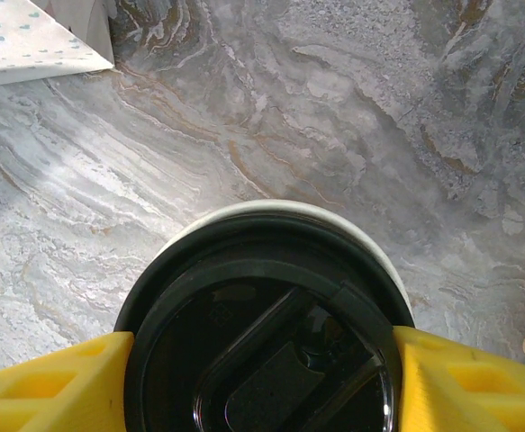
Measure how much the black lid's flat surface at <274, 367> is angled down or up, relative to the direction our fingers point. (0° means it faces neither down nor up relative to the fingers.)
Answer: Up by 26°
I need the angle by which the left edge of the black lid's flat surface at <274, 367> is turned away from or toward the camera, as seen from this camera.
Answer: Away by 3°
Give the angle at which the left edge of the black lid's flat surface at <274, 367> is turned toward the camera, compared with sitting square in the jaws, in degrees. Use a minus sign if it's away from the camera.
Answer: -6
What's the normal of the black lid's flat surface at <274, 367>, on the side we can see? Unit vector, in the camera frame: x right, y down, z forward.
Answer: (-0.08, -0.01, -1.00)
